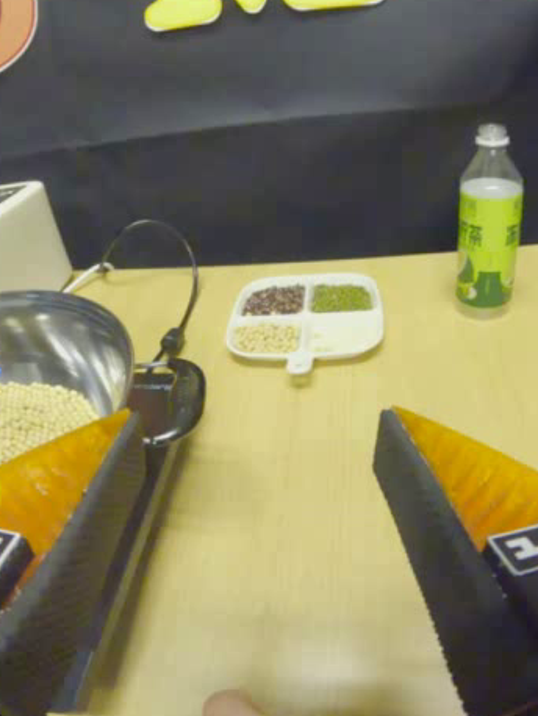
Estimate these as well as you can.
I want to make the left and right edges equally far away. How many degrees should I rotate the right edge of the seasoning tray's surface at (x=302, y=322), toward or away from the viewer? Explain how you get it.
Normal (right, down, forward): (-0.11, -0.73, -0.68)
Result: turn it away from the viewer by 7 deg

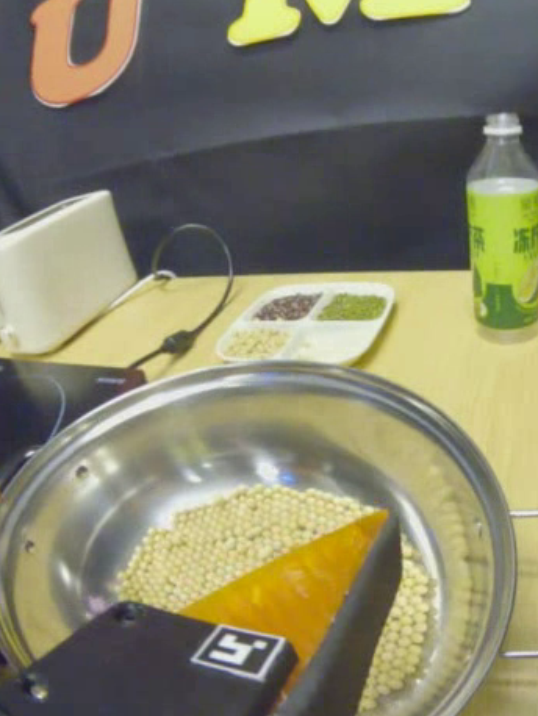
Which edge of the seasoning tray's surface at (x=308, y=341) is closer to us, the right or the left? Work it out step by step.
Normal (right, down, forward): (-0.25, -0.81, -0.53)
Result: right

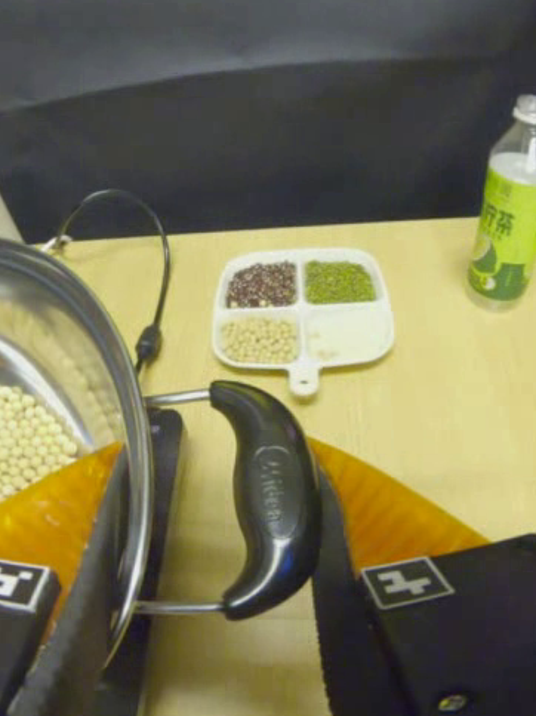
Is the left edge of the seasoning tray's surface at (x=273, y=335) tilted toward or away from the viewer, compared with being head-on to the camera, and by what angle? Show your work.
Normal (right, down, forward): (-0.08, -0.59, -0.81)
Result: away by 5 deg

